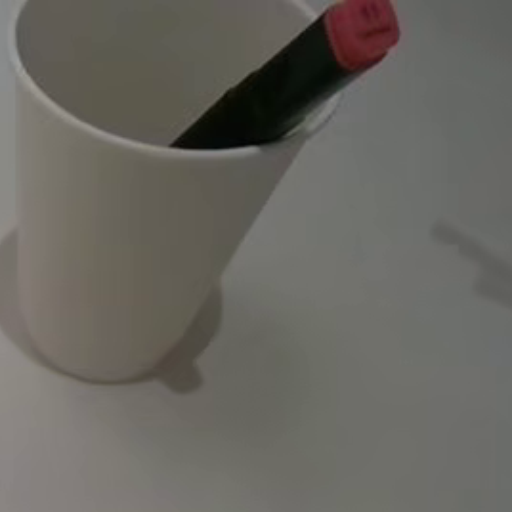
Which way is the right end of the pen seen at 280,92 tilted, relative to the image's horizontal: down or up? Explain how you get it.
Ends: right 397,18; left 179,155
Result: up
